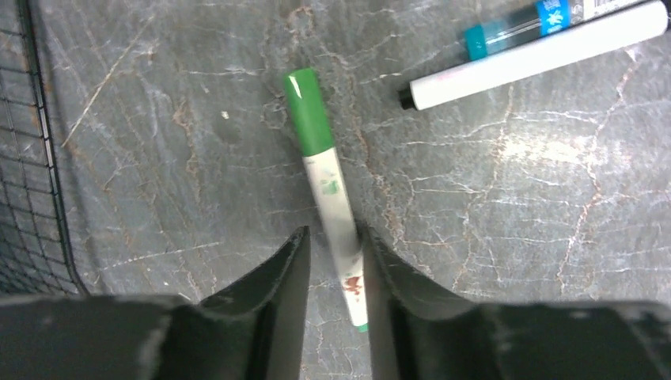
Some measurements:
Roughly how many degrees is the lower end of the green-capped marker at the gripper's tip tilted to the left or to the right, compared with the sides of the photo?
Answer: 15° right
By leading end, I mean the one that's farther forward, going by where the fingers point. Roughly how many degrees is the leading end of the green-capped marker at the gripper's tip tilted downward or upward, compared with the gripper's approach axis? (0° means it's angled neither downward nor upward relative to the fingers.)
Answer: 67° up
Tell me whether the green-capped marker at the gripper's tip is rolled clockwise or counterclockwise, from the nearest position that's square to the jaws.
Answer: CCW
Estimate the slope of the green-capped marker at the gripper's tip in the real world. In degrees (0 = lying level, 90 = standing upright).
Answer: 3°
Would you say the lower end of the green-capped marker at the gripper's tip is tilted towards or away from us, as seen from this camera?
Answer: away
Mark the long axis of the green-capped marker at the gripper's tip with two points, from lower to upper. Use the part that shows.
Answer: [365, 330] and [297, 70]
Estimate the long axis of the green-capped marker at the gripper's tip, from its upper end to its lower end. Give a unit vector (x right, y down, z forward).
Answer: [0.22, 0.87, 0.44]
